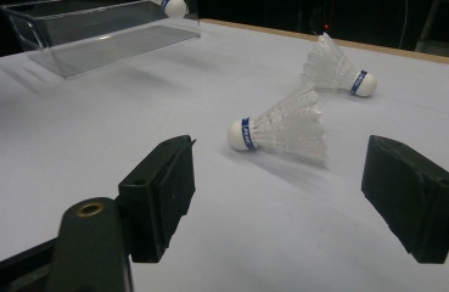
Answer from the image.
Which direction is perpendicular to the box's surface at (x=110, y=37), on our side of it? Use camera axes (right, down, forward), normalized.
(0.70, 0.47, -0.54)

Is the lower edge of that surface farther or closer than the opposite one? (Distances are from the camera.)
farther

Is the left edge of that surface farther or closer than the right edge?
closer

